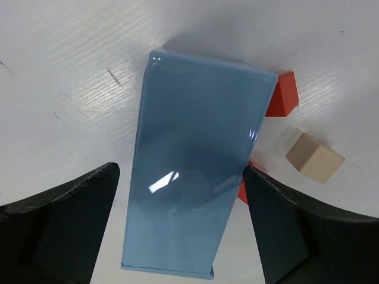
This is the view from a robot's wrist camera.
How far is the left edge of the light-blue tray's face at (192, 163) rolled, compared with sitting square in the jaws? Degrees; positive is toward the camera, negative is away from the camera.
1
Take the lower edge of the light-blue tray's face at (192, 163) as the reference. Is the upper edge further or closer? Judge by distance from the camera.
closer
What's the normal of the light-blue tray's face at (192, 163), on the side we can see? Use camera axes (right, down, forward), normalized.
[0.01, 0.38, -0.92]
